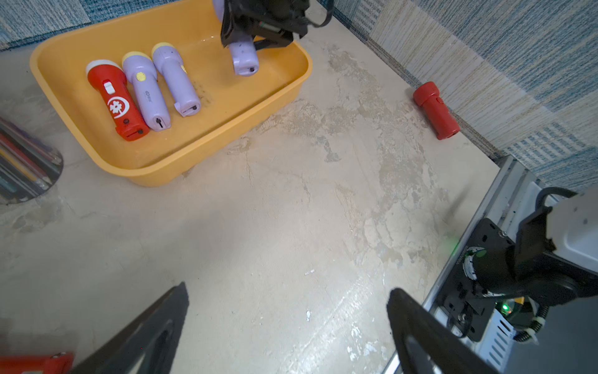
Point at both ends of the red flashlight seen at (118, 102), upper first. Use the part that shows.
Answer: (96, 60) and (137, 139)
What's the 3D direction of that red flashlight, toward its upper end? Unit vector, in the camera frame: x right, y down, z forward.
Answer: (-0.54, -0.84, 0.06)
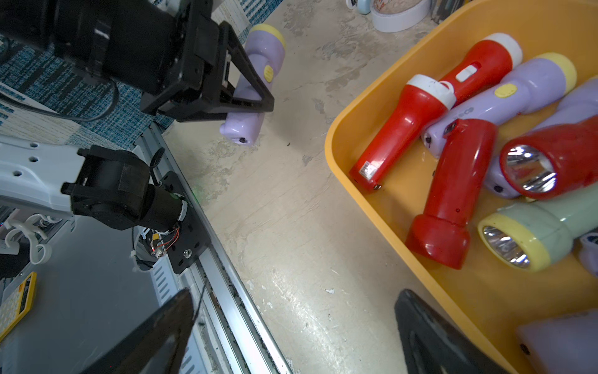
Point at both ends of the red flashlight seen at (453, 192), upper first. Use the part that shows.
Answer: (476, 119) and (432, 260)
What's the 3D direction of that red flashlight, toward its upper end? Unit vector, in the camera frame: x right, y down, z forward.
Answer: (0.35, -0.93, 0.05)
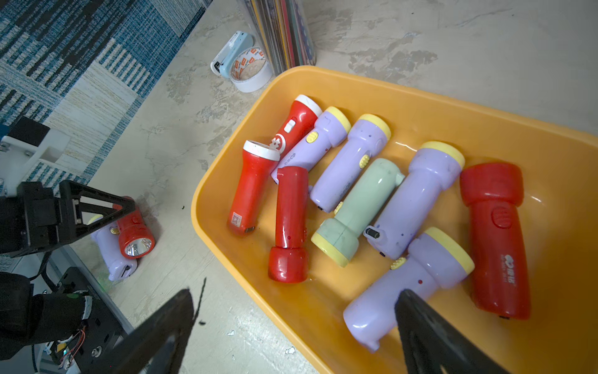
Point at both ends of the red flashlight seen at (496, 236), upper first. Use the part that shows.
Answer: (489, 163) and (504, 318)
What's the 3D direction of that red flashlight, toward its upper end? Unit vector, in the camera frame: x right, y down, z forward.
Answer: (0.15, -0.95, 0.26)
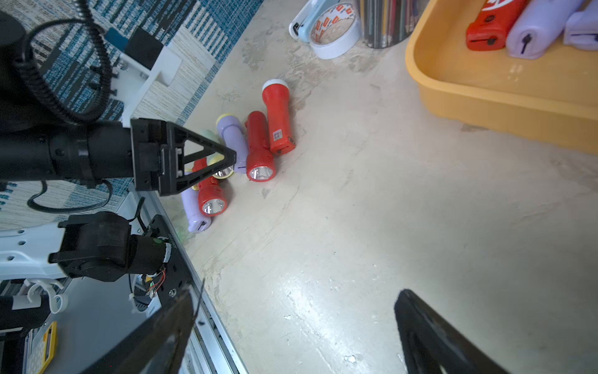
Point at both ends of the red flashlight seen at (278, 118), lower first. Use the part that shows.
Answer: (281, 154) and (274, 79)
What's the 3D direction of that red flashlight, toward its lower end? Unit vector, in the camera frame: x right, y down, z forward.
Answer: (0.12, 0.94, -0.31)
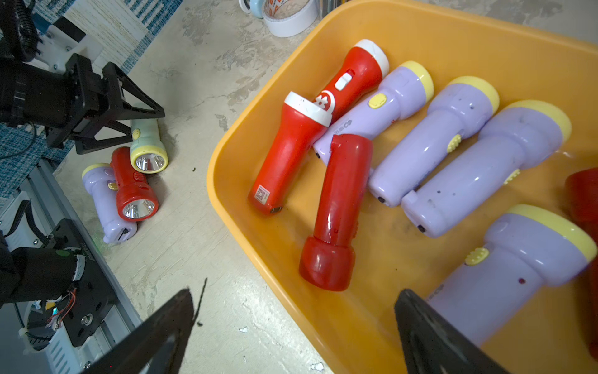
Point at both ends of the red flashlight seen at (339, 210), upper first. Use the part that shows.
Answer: (355, 134) and (322, 288)
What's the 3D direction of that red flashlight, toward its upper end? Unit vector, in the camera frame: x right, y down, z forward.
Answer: (0.23, -0.97, 0.04)
